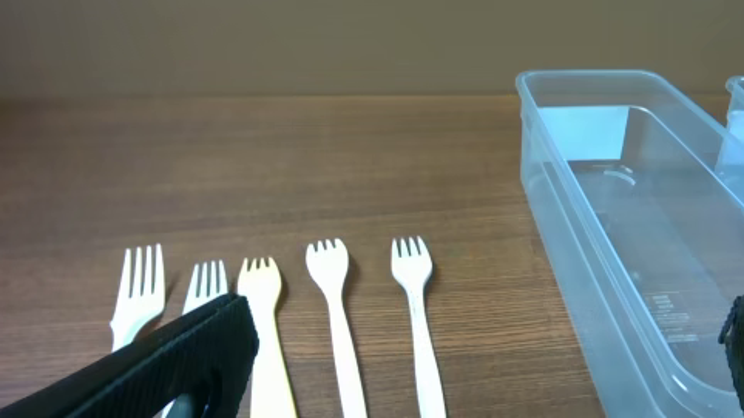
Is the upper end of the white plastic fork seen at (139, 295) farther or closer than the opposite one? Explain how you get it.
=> Ends: upper (155, 243); lower (122, 351)
Axis, lower to upper (right, down, forward): x=-0.19, y=-0.52, z=0.84
Result: farther
